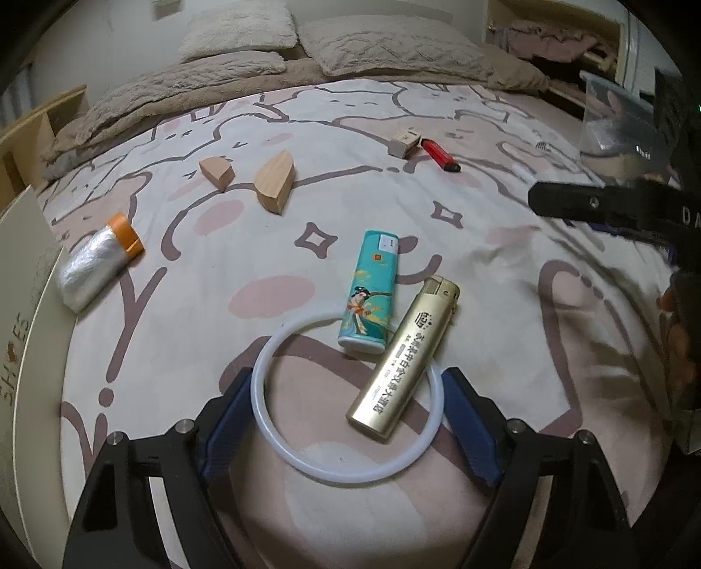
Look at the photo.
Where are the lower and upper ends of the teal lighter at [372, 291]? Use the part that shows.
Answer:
[362, 351] and [380, 231]
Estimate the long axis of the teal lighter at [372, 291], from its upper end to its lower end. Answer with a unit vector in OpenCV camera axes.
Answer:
x=-0.16, y=0.72, z=-0.67
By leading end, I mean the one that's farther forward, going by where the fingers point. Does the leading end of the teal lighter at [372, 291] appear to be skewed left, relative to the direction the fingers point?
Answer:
no
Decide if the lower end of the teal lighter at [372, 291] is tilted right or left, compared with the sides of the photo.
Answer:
left
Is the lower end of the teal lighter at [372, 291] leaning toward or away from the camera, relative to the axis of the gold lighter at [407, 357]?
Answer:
toward
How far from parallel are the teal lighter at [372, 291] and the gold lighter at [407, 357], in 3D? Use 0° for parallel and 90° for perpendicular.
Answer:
24°
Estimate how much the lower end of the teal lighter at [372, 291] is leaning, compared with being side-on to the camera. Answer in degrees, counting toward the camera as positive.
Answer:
44
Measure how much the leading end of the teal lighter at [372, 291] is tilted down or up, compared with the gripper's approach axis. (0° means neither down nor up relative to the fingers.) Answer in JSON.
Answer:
{"direction": "up", "degrees": 35}
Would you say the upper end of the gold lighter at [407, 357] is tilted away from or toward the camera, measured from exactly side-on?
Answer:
away
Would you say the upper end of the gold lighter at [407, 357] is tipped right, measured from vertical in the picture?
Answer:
yes
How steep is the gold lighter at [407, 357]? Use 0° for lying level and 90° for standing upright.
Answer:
5°
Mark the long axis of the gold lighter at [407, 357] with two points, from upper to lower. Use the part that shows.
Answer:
[446, 279] and [363, 433]
